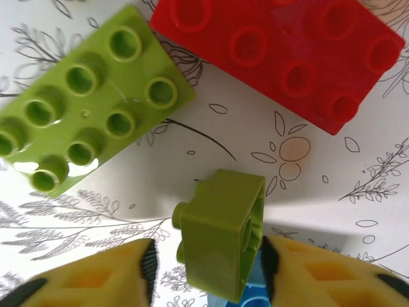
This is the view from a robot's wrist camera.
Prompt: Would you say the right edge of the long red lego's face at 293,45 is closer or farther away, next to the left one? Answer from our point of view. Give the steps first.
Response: Normal (right, down, forward): x=0.07, y=0.40, z=-0.92
Result: farther away

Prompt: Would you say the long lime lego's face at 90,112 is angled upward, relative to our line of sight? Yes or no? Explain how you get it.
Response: Normal (right, down, forward): x=0.07, y=0.40, z=-0.91
Result: no

